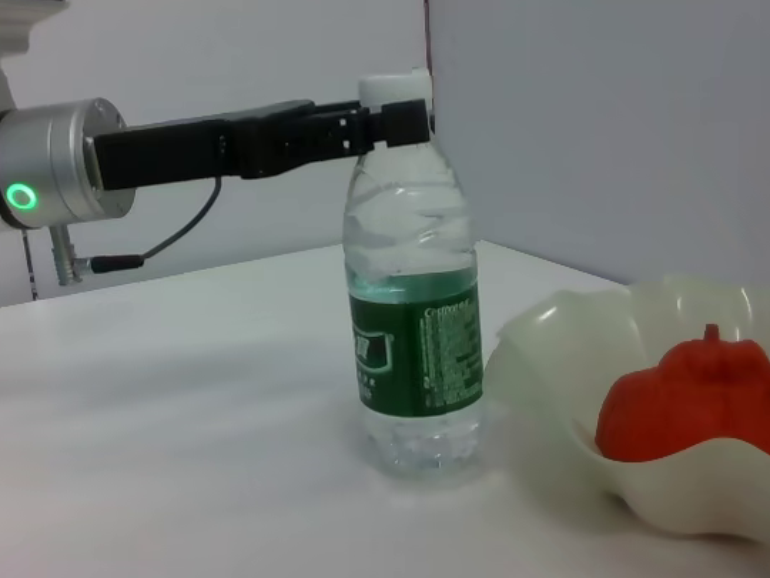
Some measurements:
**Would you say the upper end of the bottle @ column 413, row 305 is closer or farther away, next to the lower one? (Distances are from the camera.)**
closer

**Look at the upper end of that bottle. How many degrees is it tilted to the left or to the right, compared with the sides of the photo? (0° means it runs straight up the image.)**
left by 5 degrees

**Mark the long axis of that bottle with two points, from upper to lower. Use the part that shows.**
column 399, row 144 and column 427, row 472

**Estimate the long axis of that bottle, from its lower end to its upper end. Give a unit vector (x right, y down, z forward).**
[-0.09, -0.98, -0.18]

